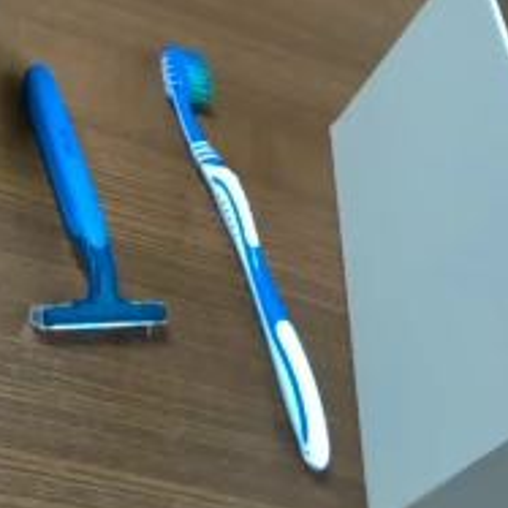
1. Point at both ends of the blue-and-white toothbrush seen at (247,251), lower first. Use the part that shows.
(331,467) and (167,47)
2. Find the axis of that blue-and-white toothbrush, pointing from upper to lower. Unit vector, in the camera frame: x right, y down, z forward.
x=0.31, y=0.80, z=-0.51
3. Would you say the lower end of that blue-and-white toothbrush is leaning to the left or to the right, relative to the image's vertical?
right
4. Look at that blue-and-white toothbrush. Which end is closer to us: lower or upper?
lower
